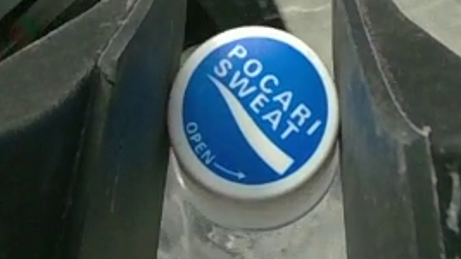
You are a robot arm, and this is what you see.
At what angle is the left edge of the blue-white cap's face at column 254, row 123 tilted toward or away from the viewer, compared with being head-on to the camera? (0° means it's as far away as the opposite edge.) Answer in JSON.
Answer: {"direction": "away", "degrees": 1}
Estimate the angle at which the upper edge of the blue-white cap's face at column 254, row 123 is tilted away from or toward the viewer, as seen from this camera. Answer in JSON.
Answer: {"direction": "away", "degrees": 12}
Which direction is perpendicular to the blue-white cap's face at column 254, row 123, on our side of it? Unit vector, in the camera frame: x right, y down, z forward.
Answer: [-0.05, -0.20, -0.98]
